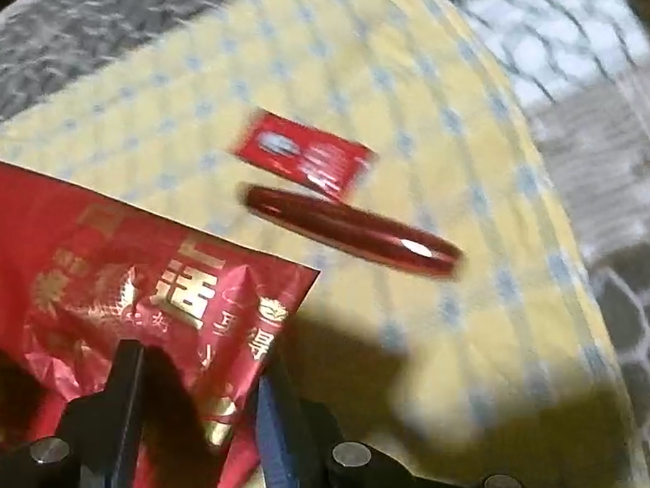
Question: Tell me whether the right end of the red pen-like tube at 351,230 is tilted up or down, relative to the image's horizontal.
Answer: Down.

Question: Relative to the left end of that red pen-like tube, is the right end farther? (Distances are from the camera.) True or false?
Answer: False.

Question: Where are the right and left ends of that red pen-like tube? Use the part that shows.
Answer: 460,268 and 241,193

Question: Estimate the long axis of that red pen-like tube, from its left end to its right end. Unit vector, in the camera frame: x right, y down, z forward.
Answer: (0.86, 0.31, -0.40)

